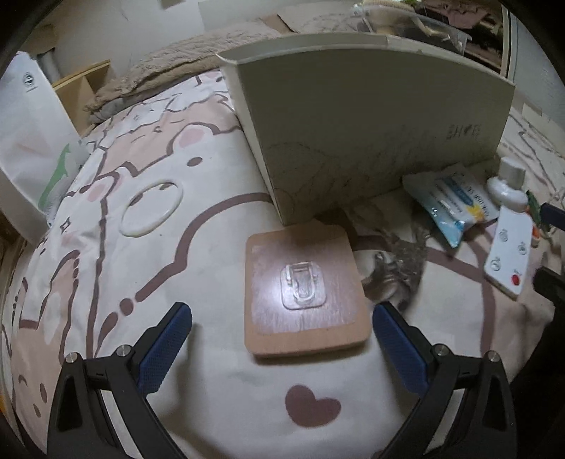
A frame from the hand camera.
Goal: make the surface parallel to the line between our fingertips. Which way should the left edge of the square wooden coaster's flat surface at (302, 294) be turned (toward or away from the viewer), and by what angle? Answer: turn it 8° toward the viewer
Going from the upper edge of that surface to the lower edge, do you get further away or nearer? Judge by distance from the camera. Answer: nearer
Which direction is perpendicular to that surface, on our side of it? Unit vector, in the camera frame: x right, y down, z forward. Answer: [-0.11, -0.64, -0.76]
